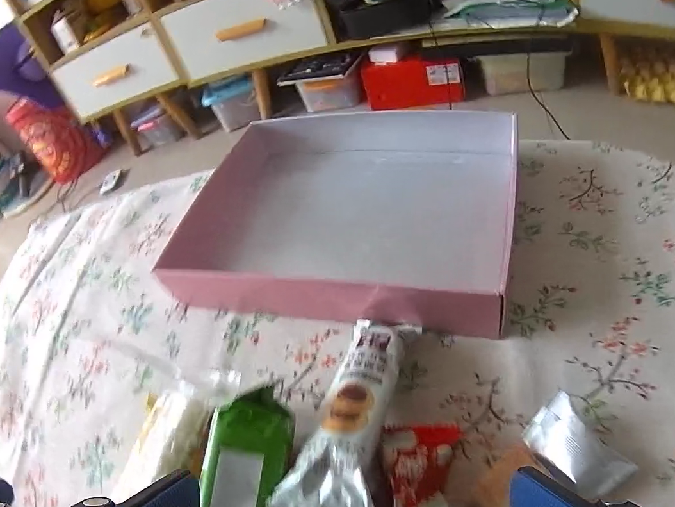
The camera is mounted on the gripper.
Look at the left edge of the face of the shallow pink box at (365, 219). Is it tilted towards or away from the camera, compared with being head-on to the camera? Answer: away
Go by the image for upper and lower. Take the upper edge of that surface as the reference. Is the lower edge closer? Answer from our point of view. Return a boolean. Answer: true
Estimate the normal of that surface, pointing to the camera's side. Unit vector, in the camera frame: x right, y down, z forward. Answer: (-0.24, -0.66, -0.71)
